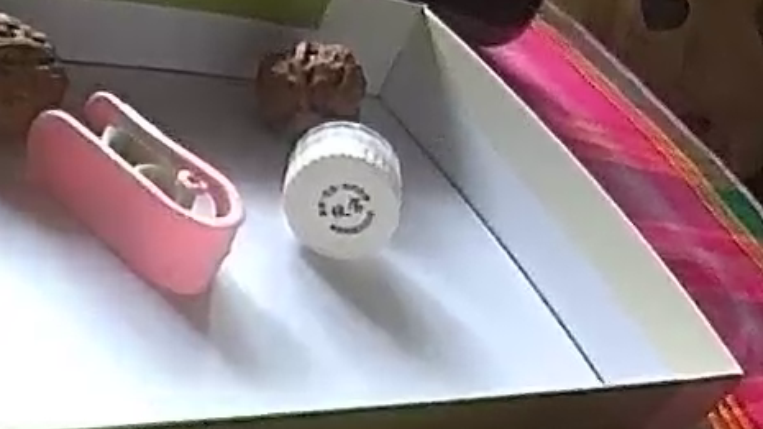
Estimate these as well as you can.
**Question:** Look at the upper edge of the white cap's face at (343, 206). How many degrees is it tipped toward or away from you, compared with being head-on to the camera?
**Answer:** toward me by 25°

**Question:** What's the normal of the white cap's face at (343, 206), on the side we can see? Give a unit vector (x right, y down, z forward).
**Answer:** (0.02, 0.43, -0.90)

